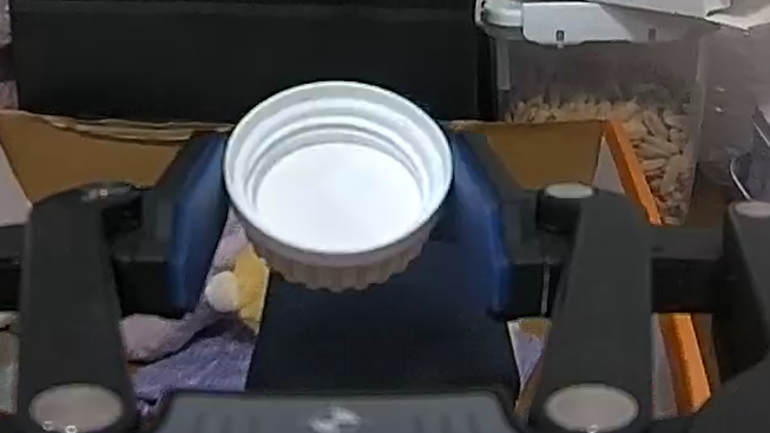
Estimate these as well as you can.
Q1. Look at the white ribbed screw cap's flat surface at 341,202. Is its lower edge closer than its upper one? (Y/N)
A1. Y

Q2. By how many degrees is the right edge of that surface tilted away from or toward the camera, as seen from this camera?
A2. away from the camera by 2°

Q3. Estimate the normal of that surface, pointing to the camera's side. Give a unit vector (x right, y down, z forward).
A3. [0.06, -0.59, -0.80]

